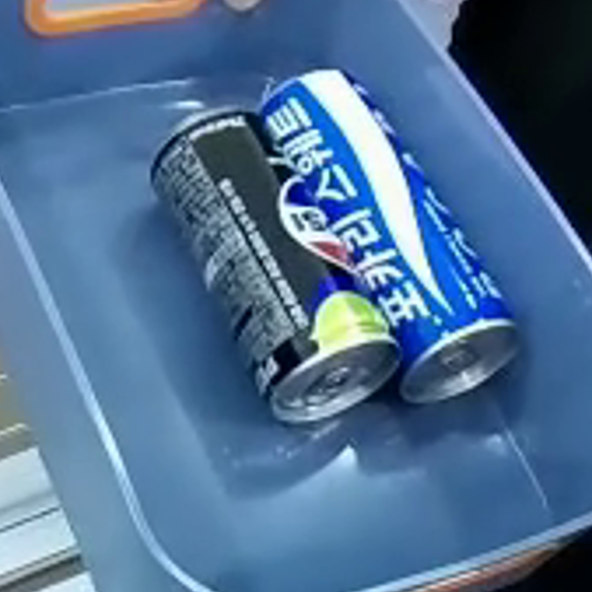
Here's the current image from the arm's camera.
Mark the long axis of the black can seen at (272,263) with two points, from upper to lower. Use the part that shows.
(187,122) and (352,406)

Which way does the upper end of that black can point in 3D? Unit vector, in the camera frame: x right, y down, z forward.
(-0.44, -0.79, 0.42)

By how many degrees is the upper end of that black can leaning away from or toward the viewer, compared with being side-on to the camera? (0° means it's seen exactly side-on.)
away by 27 degrees

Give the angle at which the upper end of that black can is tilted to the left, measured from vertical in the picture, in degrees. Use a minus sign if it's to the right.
30

